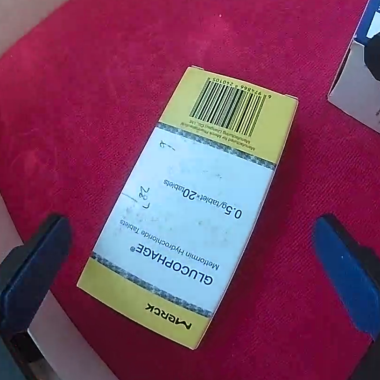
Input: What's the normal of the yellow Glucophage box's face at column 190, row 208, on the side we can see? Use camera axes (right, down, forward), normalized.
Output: [-0.14, -0.23, -0.96]
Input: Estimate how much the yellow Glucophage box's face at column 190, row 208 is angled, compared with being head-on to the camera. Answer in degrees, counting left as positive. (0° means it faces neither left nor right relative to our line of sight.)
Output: 8
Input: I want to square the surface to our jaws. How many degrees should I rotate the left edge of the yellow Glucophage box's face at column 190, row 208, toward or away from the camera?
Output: Turn it 9 degrees toward the camera
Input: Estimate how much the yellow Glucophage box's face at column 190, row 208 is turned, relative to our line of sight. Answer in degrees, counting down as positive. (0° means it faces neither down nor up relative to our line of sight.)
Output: -9
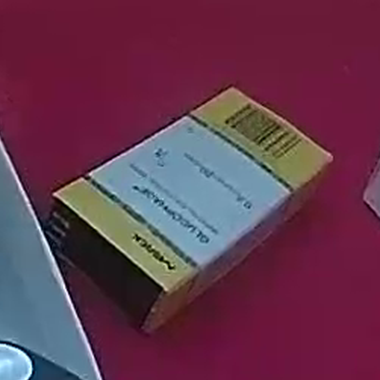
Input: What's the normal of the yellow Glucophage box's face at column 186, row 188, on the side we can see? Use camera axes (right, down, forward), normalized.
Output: [0.31, -0.73, -0.61]
